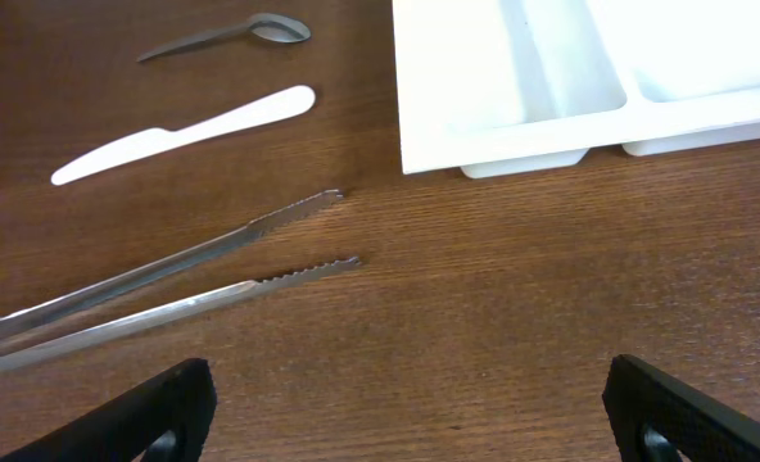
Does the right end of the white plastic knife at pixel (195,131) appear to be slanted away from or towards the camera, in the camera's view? Towards
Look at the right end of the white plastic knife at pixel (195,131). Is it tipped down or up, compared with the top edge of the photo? Up
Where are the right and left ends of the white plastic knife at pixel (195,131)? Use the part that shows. (316,96) and (47,174)
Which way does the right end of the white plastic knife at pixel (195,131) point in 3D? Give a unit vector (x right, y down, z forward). [0.96, -0.26, -0.13]
